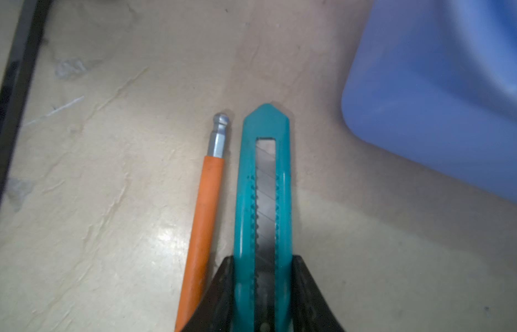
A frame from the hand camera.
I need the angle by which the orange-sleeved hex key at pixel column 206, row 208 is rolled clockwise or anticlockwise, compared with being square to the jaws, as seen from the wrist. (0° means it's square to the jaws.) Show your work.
Ends: upper column 223, row 113; lower column 184, row 331
Axis, lower to upper (right, down, forward): (0.17, -0.98, 0.05)
Fingers: (0.01, -0.46, 0.89)
Result: clockwise by 11°
